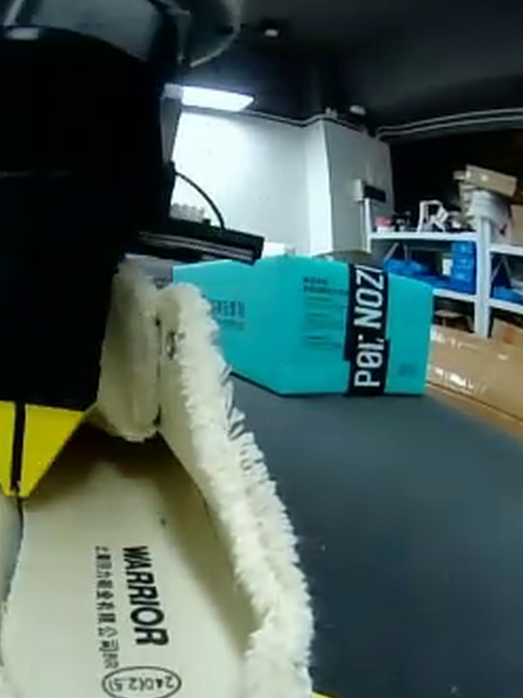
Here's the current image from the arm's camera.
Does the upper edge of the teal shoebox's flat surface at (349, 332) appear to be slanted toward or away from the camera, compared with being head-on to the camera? toward the camera
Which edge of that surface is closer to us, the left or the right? the left edge
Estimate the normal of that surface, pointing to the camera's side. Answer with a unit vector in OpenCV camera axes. (0.48, 0.15, -0.87)
